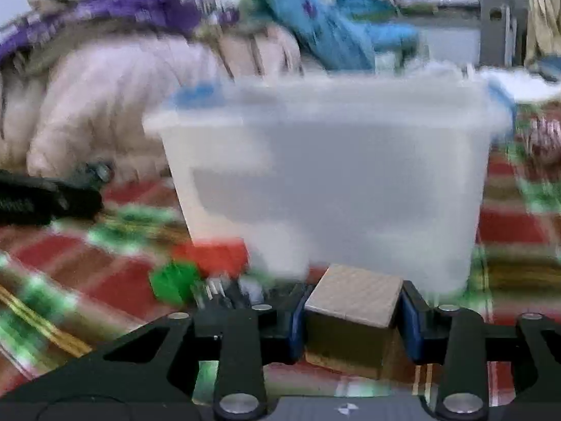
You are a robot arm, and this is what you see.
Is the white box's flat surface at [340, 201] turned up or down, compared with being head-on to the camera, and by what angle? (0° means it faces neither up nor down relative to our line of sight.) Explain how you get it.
Normal (right, down, forward): [-0.39, 0.51, -0.76]
Result: 31 degrees down
